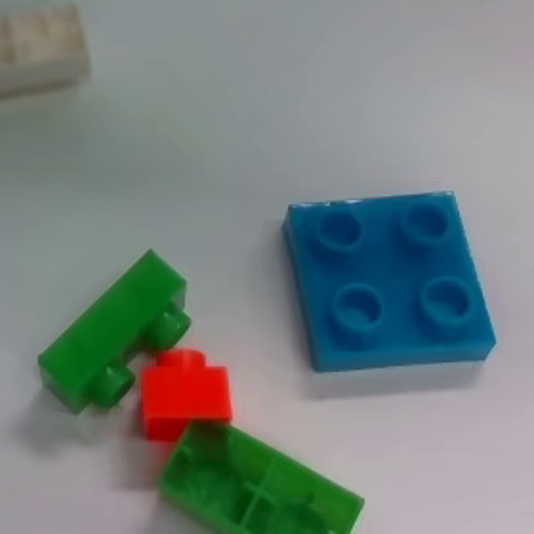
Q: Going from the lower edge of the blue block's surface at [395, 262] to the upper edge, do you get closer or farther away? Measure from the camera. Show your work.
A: Normal (right, down, forward): (0.04, -0.35, -0.93)
Result: farther away
